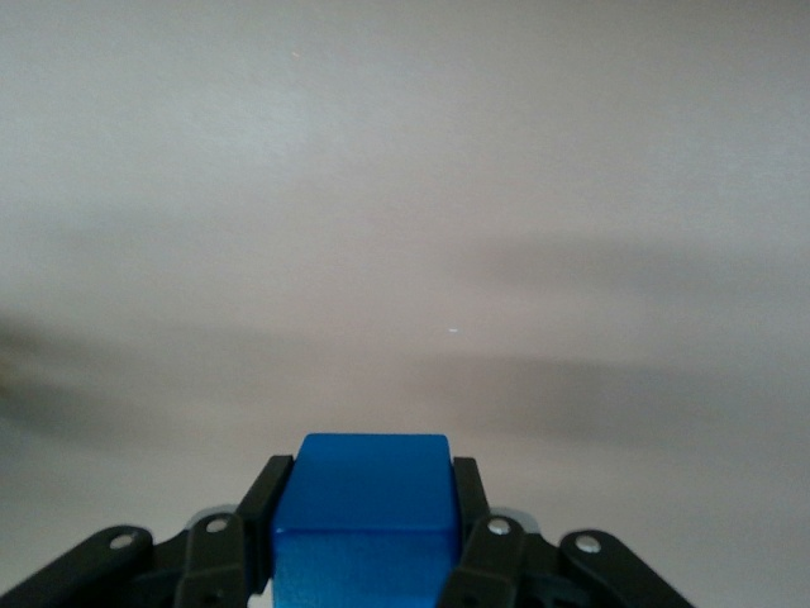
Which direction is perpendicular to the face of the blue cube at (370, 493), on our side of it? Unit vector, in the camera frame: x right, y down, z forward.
[-0.01, -0.94, -0.34]
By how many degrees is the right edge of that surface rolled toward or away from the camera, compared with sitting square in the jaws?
0 degrees.
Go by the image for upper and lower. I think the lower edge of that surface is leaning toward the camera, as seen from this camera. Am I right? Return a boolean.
True
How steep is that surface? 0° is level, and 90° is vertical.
85 degrees.
